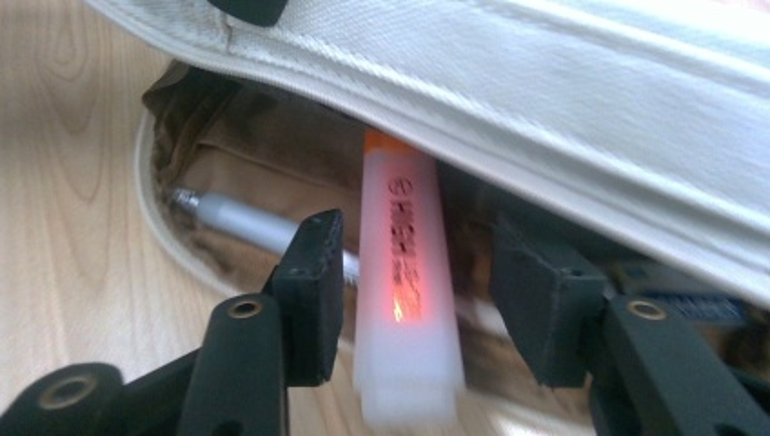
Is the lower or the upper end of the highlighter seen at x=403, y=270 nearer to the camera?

lower

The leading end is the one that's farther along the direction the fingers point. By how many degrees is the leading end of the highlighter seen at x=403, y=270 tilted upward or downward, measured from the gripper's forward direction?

39 degrees up

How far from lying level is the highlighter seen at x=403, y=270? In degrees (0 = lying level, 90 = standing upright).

4 degrees

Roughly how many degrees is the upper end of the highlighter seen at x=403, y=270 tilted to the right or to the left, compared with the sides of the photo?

2 degrees left

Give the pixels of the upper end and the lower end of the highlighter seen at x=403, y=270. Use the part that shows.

x=399, y=128 and x=407, y=425

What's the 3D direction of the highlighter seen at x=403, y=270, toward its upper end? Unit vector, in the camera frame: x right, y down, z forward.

x=0.00, y=-0.84, z=0.54

